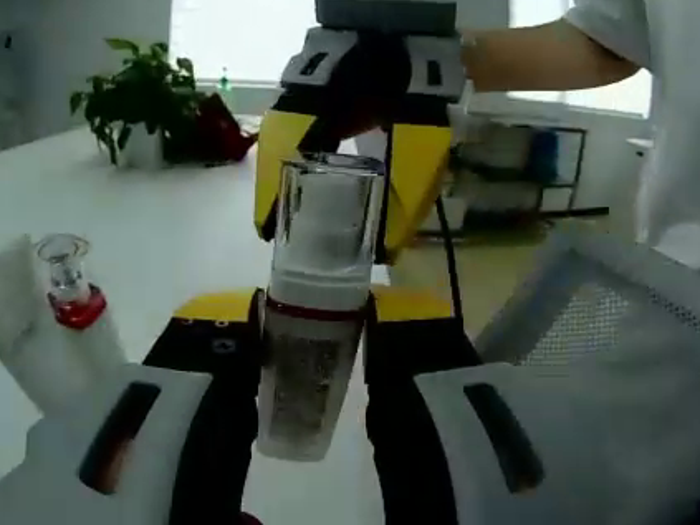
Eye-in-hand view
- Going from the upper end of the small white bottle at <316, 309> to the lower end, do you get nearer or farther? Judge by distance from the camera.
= Farther
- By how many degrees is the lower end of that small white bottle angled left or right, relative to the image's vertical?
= 9 degrees left
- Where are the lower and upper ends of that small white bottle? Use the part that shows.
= <291, 459> and <337, 154>
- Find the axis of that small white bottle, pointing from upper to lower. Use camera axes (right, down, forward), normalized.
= [-0.14, 0.94, 0.32]
